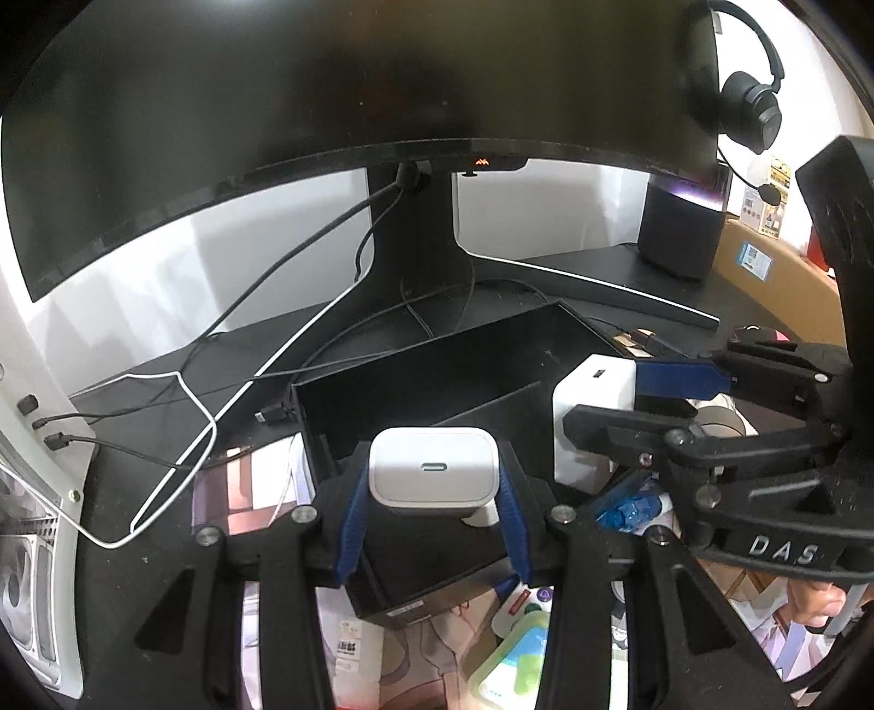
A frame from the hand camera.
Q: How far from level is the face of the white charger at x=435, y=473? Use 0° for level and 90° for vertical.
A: 23 degrees
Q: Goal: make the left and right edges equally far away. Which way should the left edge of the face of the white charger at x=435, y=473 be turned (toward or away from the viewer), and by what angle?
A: turn it away from the viewer by 2 degrees
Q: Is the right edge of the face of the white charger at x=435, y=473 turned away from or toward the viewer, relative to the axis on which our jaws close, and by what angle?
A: away by 1 degree
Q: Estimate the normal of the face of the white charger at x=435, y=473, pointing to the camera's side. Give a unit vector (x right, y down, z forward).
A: [0.04, -0.47, -0.88]
